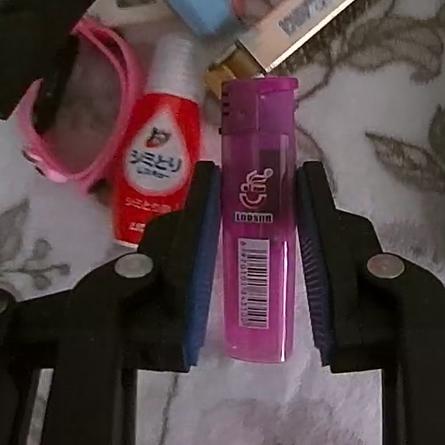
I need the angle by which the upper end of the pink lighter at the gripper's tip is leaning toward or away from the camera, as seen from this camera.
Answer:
4° toward the camera
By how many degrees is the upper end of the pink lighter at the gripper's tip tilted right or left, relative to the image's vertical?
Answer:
1° left
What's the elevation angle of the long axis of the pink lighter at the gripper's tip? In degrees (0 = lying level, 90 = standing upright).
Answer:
3°
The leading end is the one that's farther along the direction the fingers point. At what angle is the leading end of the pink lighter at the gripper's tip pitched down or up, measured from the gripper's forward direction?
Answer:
59° up
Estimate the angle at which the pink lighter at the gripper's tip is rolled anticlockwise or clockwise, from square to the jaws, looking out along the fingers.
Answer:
1° anticlockwise
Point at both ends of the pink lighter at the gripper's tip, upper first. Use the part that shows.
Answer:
(x=256, y=76) and (x=261, y=362)
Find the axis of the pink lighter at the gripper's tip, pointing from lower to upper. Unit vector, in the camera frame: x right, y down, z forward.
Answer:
[-0.01, -1.00, -0.07]
